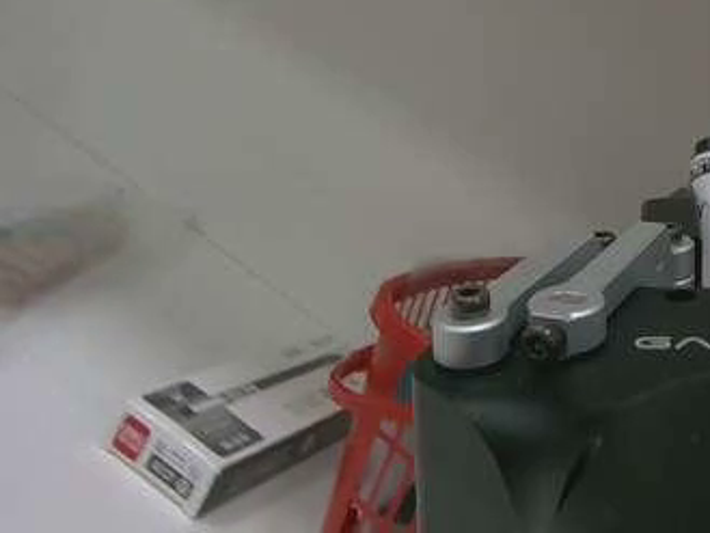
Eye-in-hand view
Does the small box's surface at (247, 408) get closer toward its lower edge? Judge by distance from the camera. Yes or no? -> yes
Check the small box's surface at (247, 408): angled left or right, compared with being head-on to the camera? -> right
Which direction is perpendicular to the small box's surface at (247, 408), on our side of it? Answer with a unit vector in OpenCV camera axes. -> x=0.38, y=-0.86, z=-0.34
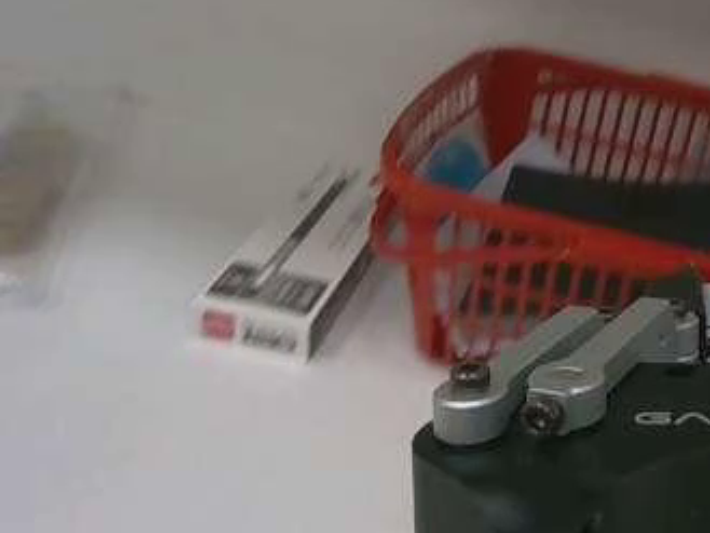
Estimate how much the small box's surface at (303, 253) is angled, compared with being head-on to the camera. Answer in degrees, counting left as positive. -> -1
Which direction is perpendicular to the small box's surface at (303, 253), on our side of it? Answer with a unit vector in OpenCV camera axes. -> x=0.03, y=-0.78, z=-0.62
